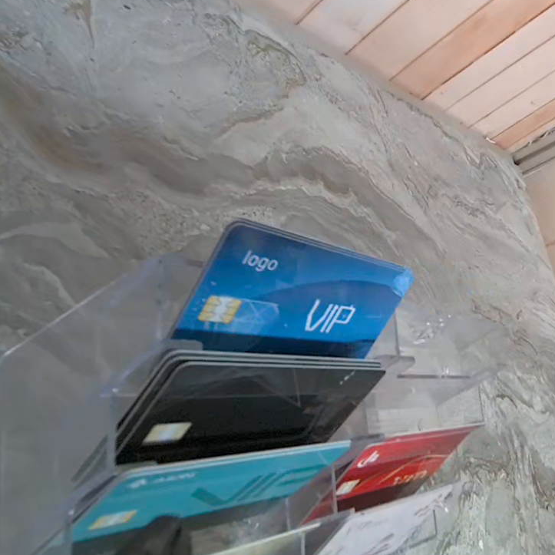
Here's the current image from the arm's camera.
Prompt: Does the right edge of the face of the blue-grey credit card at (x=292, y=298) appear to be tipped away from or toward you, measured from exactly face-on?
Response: Away from me

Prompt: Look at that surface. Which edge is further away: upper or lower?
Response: The lower edge

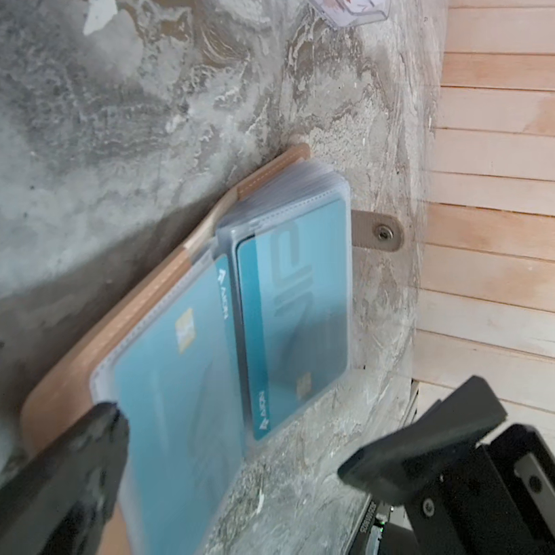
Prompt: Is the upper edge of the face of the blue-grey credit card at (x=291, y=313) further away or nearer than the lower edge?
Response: Nearer

